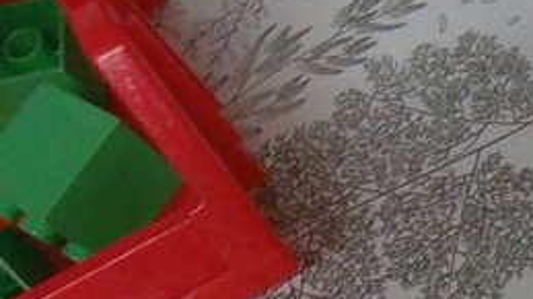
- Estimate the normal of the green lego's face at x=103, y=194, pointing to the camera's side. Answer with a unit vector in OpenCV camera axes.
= [0.65, 0.29, -0.70]
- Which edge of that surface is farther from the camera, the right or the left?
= Right
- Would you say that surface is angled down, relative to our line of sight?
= Yes
